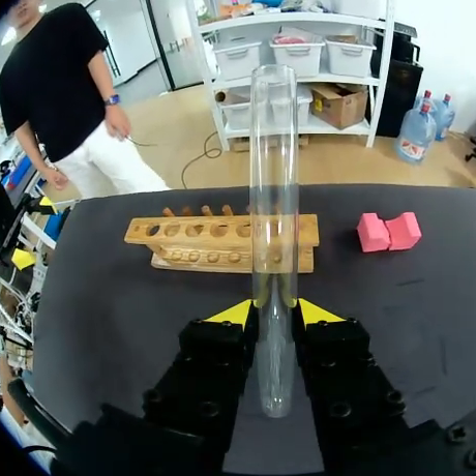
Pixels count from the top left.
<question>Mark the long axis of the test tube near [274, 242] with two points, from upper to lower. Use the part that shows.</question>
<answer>[275, 65] and [277, 417]</answer>
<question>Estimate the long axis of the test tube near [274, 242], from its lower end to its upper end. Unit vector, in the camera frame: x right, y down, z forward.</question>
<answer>[-0.02, -0.99, -0.15]</answer>
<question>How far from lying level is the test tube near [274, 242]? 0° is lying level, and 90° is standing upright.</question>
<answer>38°</answer>
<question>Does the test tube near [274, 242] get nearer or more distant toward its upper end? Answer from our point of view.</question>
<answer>nearer</answer>
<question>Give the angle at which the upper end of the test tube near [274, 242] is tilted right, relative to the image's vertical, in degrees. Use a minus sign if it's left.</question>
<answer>0</answer>
